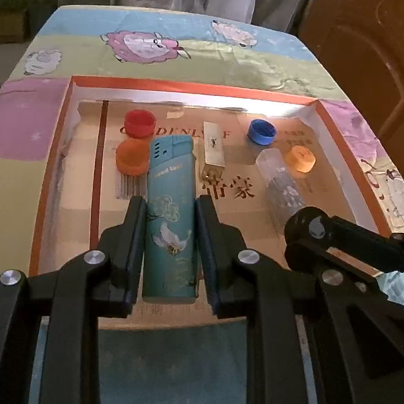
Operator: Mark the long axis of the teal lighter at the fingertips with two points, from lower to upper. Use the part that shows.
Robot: (167, 303) and (174, 133)
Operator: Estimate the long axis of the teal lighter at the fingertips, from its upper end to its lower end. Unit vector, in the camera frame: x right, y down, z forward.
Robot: [0.01, 0.94, -0.34]
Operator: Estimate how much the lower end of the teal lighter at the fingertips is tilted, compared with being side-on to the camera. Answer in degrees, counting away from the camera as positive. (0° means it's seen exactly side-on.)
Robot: -18
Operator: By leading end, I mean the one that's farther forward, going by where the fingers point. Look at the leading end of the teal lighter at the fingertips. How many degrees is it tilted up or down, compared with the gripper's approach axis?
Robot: 41° up.
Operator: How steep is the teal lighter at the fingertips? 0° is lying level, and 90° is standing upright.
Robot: 12°.
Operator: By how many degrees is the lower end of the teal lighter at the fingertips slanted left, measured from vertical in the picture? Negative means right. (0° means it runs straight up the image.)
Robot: 2
